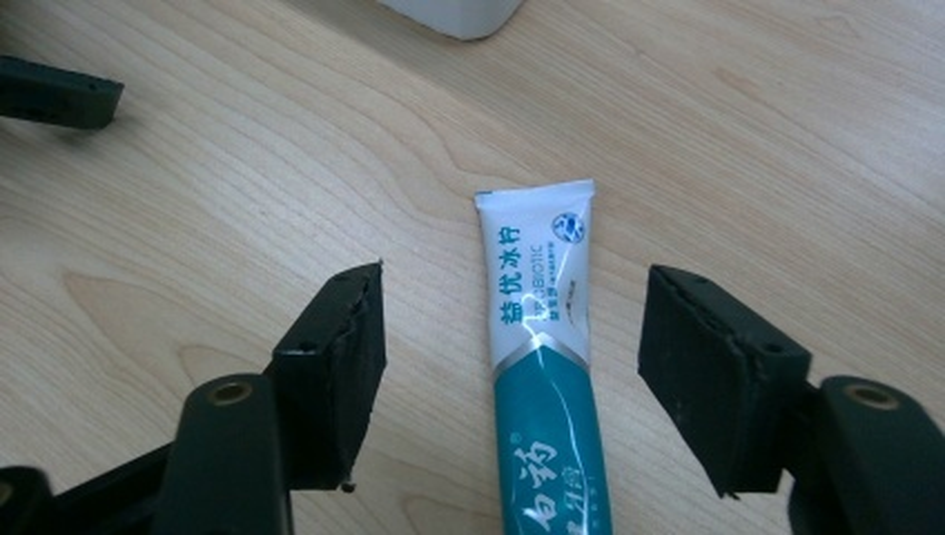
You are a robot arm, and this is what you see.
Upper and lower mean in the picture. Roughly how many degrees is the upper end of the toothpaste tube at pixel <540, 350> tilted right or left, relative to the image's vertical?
left by 5°

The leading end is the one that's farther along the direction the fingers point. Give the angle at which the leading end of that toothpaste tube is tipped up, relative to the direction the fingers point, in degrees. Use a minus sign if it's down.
50

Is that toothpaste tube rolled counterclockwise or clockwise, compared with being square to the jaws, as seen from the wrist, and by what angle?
counterclockwise by 3°

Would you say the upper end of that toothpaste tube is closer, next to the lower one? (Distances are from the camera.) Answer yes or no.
no

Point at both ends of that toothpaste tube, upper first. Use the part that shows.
<525, 186> and <556, 534>

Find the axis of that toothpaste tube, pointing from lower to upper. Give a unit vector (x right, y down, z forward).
[-0.04, -0.93, 0.37]

